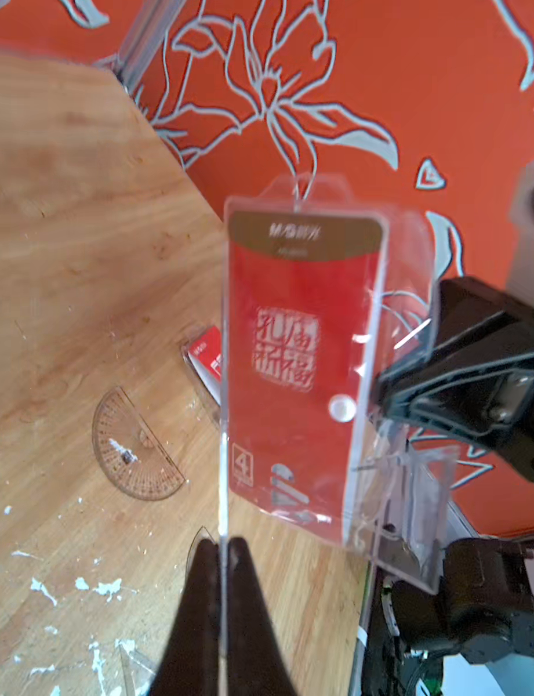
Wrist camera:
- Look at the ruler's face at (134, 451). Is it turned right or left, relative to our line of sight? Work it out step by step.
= Normal (right, down, forward): [0.71, -0.47, -0.53]
Result: right
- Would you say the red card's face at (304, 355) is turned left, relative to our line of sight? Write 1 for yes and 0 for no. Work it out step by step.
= Normal (right, down, forward): [-0.47, 0.22, -0.85]
Result: 1
